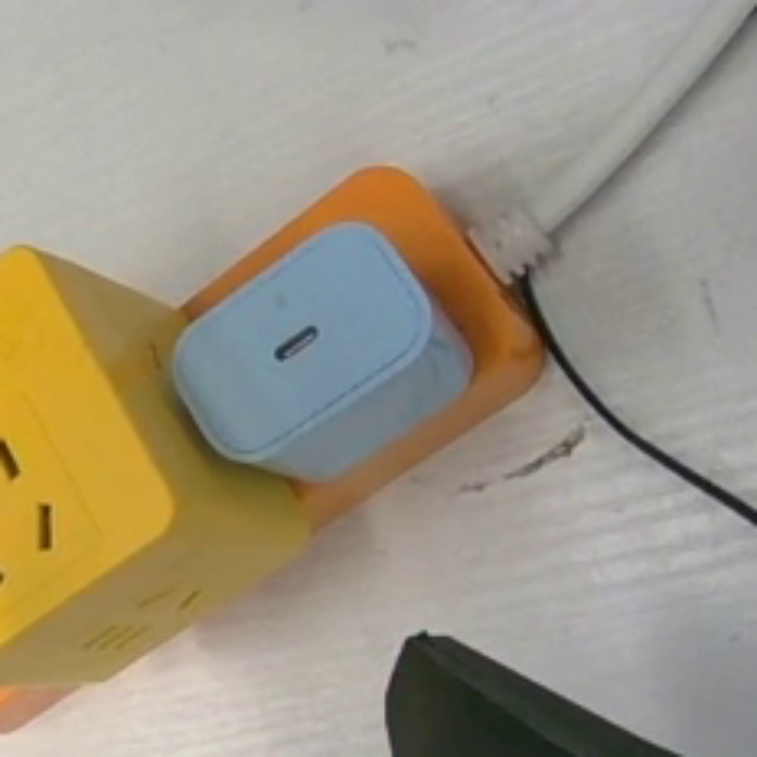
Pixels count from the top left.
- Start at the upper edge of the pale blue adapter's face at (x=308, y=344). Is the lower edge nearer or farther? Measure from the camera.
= nearer
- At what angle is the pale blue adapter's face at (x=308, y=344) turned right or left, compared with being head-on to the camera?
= left by 15°
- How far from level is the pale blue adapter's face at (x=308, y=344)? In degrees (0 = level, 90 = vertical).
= 4°
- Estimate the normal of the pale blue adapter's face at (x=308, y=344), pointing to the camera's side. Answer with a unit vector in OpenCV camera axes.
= x=-0.21, y=-0.15, z=-0.97
